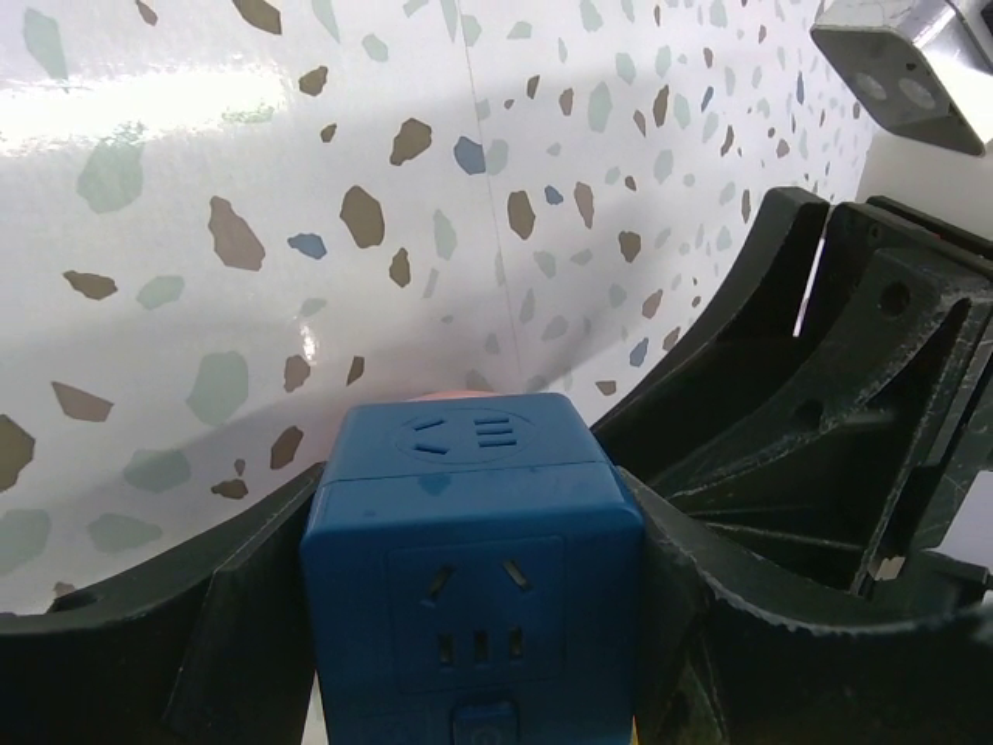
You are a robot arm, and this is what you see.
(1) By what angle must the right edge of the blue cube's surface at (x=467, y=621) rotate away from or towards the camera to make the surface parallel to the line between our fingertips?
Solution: turn it 7 deg towards the camera
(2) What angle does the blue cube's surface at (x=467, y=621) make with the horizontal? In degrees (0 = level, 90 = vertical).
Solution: 38 deg
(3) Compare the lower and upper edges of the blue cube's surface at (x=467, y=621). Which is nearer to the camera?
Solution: upper
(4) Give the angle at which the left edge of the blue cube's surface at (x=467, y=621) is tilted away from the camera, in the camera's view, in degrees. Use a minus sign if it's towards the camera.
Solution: -5
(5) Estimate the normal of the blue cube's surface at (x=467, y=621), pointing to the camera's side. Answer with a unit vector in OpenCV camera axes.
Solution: x=0.12, y=0.22, z=-0.97
